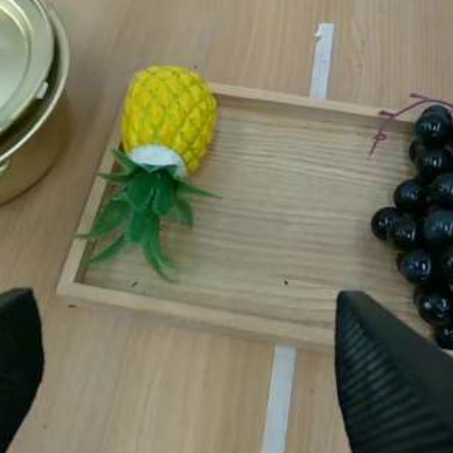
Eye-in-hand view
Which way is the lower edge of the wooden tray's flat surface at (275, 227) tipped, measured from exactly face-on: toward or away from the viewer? Toward
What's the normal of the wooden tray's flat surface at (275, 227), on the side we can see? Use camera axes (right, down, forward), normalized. x=-0.05, y=-0.37, z=-0.93
